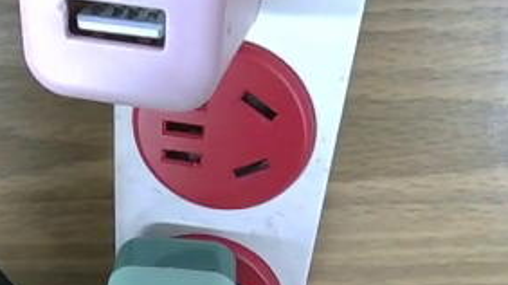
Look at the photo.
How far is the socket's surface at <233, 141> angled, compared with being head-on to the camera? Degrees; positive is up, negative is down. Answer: -23
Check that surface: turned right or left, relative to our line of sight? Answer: left
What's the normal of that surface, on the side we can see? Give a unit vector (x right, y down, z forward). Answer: x=-0.11, y=0.39, z=-0.91
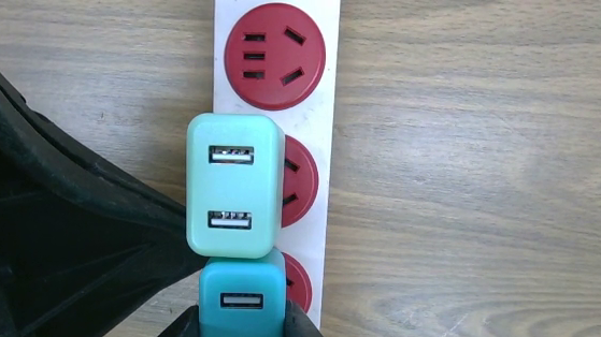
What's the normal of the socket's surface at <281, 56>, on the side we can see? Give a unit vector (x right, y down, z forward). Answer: x=-0.03, y=-0.01, z=-1.00
